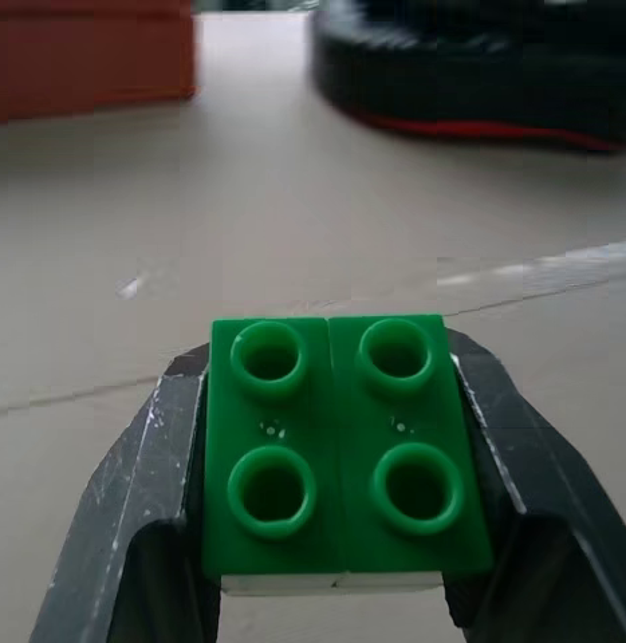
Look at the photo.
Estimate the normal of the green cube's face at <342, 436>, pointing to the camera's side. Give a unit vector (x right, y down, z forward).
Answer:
(0.05, -0.47, -0.88)
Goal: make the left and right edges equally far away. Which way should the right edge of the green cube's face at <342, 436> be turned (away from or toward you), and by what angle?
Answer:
turn it toward me by 6°
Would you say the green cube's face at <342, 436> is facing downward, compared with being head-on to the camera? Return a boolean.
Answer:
false
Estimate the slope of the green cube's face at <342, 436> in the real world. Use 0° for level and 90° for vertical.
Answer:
19°
